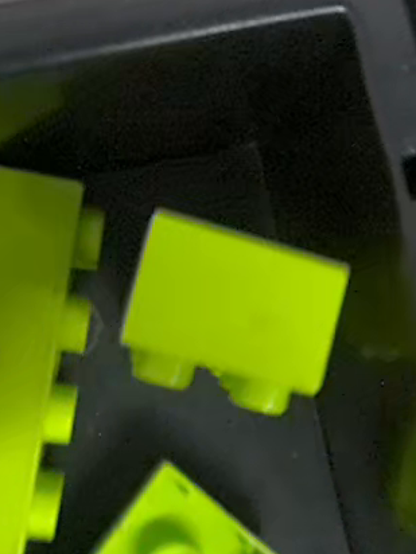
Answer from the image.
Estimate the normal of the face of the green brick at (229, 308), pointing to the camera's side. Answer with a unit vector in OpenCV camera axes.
[-0.02, 0.06, -1.00]
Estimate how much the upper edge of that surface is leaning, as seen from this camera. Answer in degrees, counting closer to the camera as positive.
5
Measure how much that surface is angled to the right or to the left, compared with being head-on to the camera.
0 degrees.
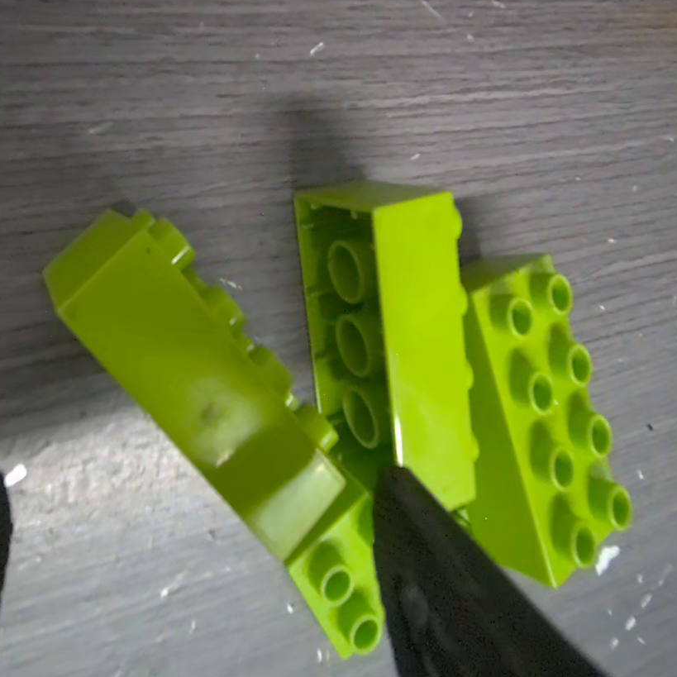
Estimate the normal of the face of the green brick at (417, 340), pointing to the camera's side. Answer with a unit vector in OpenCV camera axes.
[0.53, 0.29, -0.79]
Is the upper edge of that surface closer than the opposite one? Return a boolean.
True
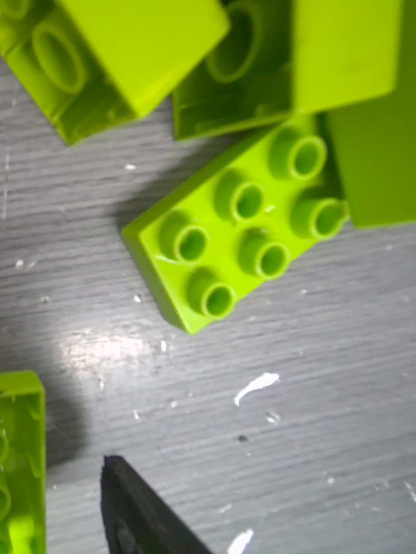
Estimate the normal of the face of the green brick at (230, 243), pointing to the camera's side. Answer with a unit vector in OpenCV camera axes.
[0.63, 0.20, -0.75]
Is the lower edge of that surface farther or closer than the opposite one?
Farther.
